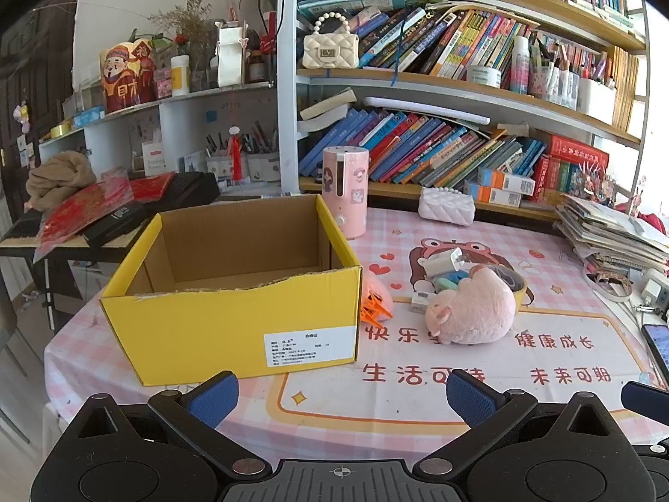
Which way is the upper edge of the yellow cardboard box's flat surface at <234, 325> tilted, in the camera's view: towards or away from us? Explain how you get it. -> Normal (right, down, forward): (0.18, 0.46, -0.87)
Result: towards us
